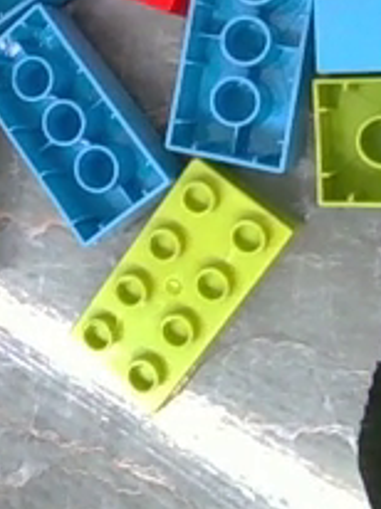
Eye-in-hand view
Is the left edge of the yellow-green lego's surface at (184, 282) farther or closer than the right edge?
Farther.
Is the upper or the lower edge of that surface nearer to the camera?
The upper edge.
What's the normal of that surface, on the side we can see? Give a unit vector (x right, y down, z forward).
x=-0.28, y=0.14, z=-0.95
